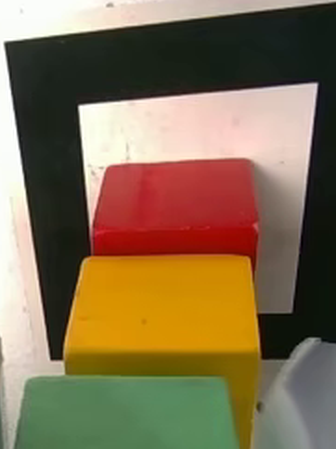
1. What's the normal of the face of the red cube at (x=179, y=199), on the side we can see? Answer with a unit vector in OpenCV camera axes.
(-0.02, -0.88, -0.47)
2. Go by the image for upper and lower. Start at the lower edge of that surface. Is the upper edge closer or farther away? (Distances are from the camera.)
Farther away
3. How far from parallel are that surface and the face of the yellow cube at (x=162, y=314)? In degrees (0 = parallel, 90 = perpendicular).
0°
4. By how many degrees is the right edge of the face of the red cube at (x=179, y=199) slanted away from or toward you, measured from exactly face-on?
3° toward
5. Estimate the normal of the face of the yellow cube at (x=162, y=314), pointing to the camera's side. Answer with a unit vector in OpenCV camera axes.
(-0.02, -0.88, -0.47)
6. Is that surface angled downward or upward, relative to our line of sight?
Up
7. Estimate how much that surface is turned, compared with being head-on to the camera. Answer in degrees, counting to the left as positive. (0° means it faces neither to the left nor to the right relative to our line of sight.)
2
